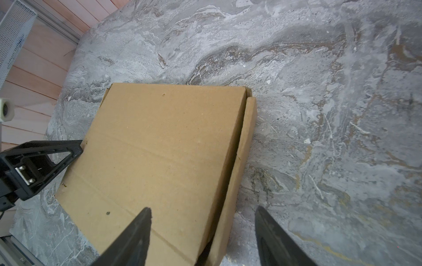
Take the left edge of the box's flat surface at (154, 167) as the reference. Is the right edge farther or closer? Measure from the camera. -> closer
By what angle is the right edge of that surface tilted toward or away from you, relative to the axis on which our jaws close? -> 27° toward me
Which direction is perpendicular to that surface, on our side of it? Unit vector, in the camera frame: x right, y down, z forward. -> (-0.41, -0.31, -0.86)
